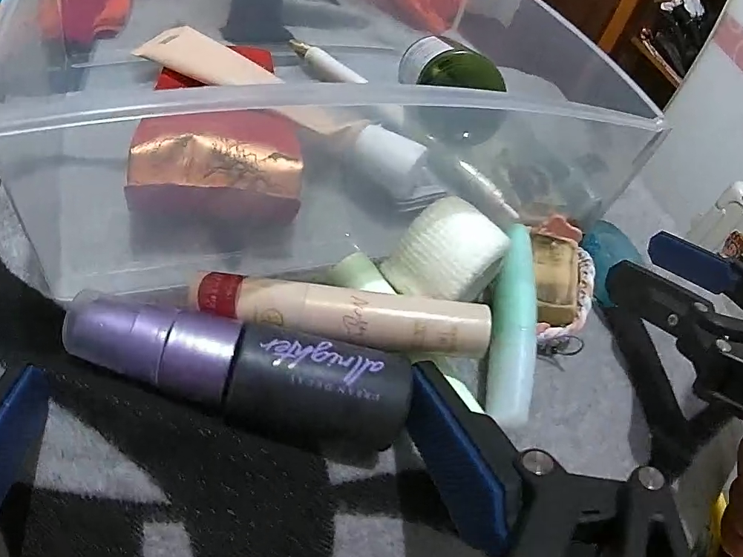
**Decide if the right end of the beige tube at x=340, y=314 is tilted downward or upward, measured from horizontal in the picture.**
Downward.

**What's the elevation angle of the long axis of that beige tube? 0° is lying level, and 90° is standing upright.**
13°.

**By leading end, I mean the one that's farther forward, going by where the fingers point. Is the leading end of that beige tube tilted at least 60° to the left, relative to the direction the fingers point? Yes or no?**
Yes.

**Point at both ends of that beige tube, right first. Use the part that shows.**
x=490, y=335 and x=189, y=289

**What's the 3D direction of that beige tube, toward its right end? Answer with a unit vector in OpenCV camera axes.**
[0.99, 0.15, 0.04]

